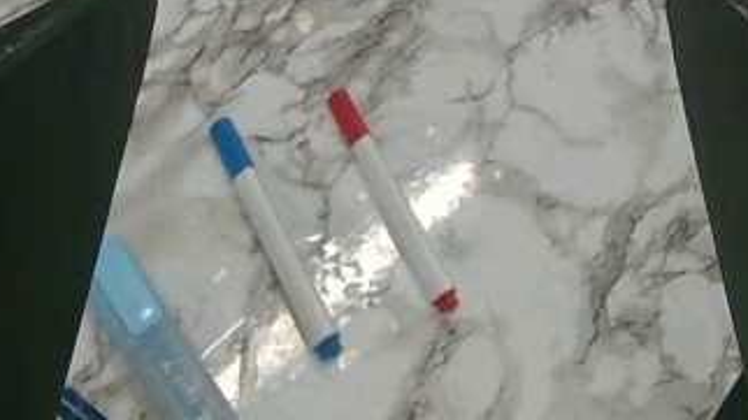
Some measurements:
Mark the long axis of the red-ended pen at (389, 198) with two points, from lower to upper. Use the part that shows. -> (448, 313) and (334, 91)
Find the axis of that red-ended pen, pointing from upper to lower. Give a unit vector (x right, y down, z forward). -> [0.46, 0.86, -0.21]
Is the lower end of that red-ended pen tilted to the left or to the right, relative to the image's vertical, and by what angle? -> 27° to the right.
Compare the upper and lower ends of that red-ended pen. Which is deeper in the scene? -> The upper end.
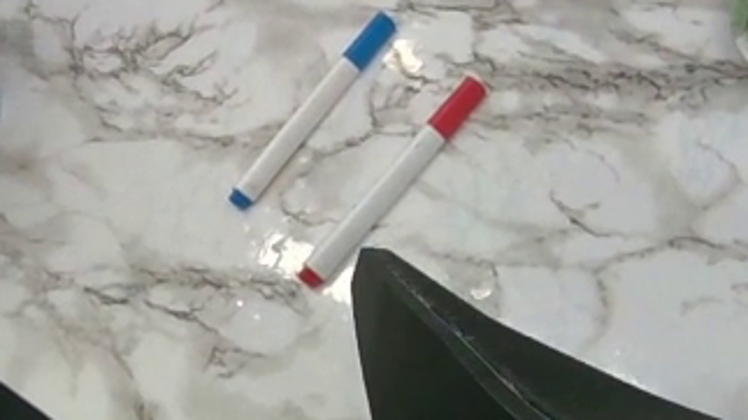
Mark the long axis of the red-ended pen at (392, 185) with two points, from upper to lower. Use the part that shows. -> (481, 82) and (306, 284)
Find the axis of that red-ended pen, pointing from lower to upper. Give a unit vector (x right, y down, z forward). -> [0.64, -0.76, 0.11]
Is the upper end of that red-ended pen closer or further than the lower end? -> Further.
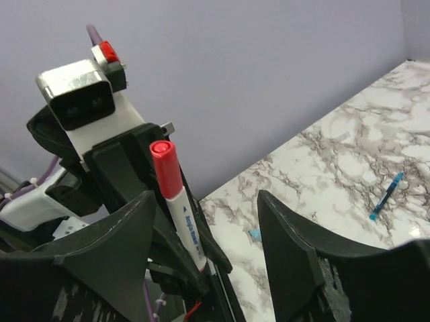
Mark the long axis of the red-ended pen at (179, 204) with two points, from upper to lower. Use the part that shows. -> (157, 140) and (202, 270)
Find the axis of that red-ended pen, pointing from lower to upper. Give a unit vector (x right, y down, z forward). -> [-0.12, -0.73, -0.67]
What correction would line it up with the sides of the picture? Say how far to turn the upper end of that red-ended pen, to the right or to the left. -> Turn it 19° to the right.
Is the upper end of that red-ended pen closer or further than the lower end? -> Closer.
